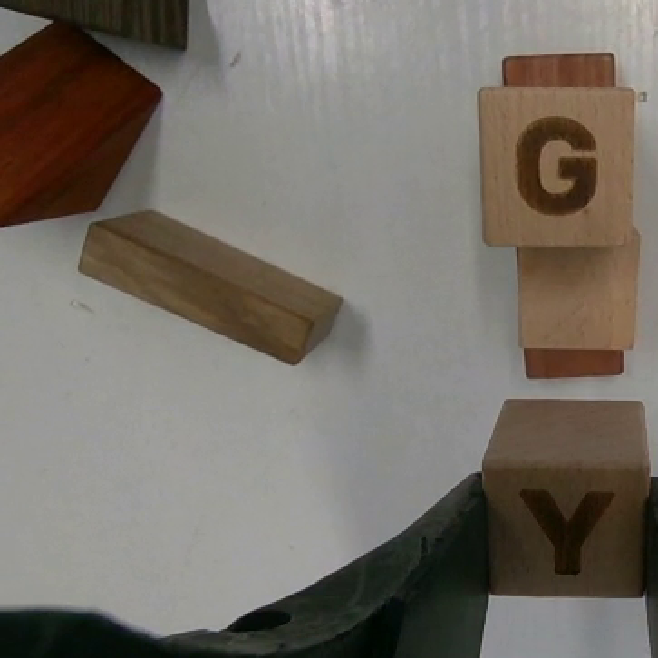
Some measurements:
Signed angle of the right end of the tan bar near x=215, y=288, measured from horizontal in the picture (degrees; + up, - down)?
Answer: -24
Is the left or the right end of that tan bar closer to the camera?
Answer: right
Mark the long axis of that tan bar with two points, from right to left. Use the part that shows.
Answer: x=326, y=338 and x=87, y=230
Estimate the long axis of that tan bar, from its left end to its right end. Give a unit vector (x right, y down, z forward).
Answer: [0.90, 0.42, -0.13]
